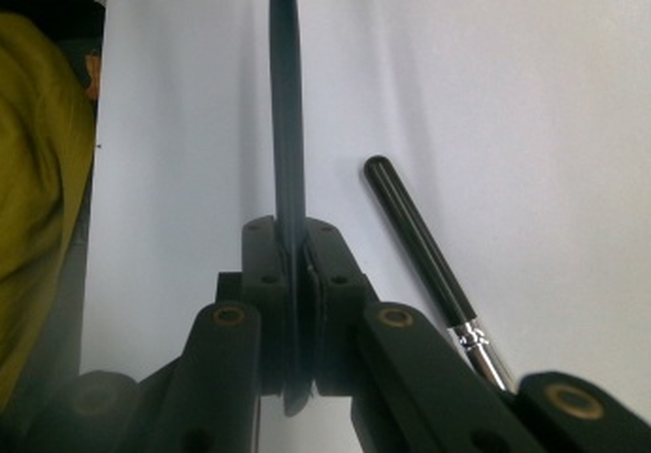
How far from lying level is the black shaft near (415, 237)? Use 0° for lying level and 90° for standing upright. 1°
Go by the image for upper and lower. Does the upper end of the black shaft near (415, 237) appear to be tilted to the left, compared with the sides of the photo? yep
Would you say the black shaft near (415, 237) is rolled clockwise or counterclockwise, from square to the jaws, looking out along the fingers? CCW
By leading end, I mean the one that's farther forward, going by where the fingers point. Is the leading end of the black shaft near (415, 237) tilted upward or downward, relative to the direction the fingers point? up
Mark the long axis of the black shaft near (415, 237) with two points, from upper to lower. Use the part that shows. (371, 158) and (464, 322)
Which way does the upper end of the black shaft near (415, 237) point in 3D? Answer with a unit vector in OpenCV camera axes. (-0.45, -0.88, 0.15)
